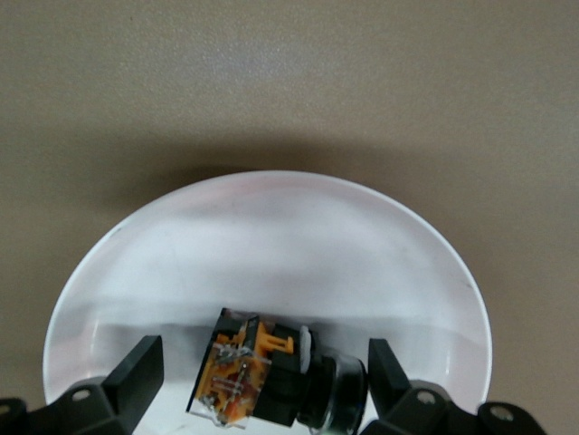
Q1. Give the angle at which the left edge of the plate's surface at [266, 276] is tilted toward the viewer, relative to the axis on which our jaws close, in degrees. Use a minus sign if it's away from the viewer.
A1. 3

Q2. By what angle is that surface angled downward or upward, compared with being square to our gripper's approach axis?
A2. 10 degrees downward

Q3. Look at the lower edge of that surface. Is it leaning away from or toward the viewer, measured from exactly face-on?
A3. away from the viewer

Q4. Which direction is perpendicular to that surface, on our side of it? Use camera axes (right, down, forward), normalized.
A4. x=0.05, y=0.28, z=-0.96

